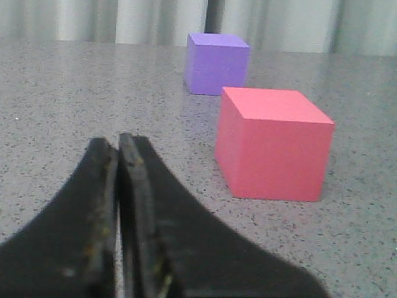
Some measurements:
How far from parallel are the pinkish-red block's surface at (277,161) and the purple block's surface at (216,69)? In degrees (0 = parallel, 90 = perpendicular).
1 degree

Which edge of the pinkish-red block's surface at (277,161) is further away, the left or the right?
the right edge

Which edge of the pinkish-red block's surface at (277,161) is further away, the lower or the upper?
the lower edge

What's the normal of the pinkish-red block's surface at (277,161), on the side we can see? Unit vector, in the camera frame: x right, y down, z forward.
x=0.15, y=0.48, z=-0.87

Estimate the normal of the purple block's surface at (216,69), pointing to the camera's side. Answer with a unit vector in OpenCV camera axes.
x=0.14, y=0.48, z=-0.87

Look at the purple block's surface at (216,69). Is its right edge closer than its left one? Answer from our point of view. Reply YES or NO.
NO

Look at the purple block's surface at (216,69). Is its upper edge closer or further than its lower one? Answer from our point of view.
closer

